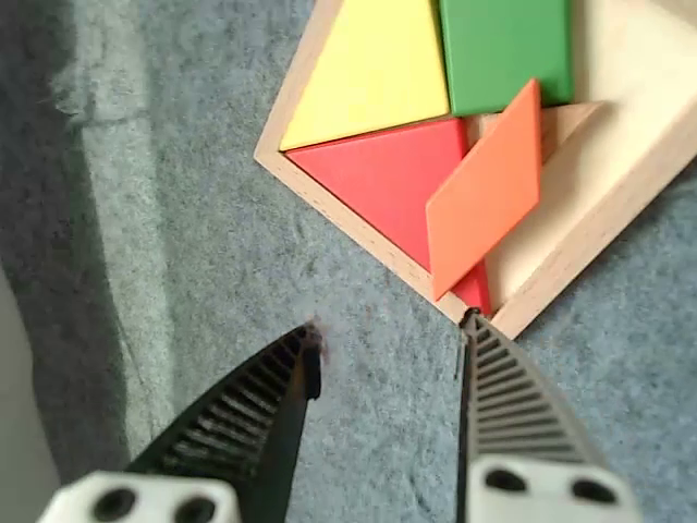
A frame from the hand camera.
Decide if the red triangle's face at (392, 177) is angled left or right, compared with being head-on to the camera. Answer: left
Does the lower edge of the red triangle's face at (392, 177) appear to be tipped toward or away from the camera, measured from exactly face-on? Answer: away from the camera
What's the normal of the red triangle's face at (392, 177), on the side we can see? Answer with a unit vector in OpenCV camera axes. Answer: x=-0.46, y=0.33, z=-0.83
